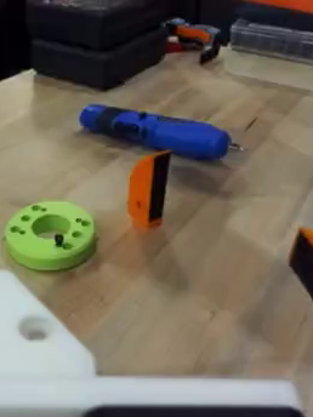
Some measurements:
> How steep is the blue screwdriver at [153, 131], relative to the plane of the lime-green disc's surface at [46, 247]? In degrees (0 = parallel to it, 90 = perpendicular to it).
1 degree
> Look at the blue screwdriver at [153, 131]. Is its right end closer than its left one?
yes
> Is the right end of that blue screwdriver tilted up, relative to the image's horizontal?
no
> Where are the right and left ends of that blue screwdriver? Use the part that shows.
[228, 148] and [80, 114]
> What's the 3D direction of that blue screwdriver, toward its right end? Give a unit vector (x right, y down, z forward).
[0.91, 0.29, -0.29]
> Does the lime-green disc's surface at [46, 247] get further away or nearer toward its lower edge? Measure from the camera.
nearer
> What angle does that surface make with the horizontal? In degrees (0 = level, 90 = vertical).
1 degree
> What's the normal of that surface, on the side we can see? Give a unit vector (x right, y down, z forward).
[0.09, -0.80, -0.60]
